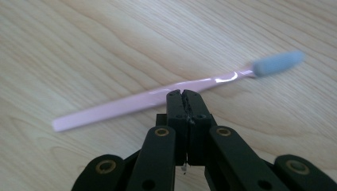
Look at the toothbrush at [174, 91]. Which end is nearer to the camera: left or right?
right
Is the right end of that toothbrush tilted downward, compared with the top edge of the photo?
nope
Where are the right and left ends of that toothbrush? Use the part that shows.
[304, 56] and [52, 125]
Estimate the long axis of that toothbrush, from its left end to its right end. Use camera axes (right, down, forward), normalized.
x=0.95, y=-0.26, z=-0.16
